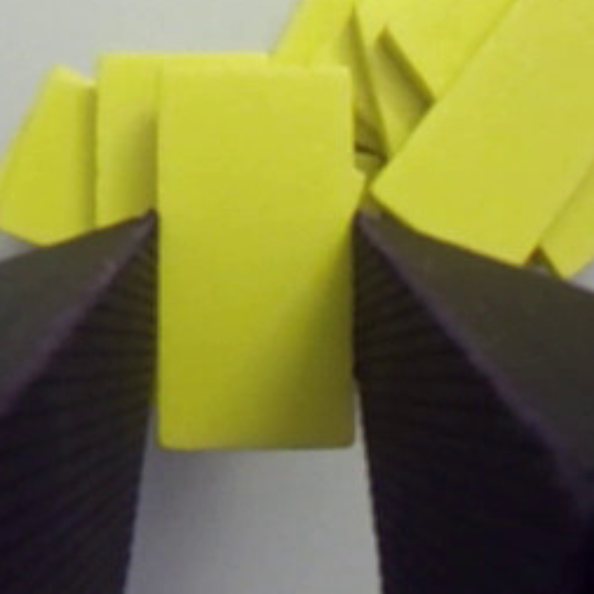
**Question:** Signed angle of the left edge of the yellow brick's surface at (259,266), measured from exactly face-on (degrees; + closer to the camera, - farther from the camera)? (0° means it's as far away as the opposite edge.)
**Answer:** 1

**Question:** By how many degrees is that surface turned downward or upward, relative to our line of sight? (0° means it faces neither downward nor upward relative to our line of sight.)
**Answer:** 5 deg downward

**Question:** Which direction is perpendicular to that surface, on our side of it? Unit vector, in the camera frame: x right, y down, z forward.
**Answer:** x=0.05, y=0.11, z=-0.99

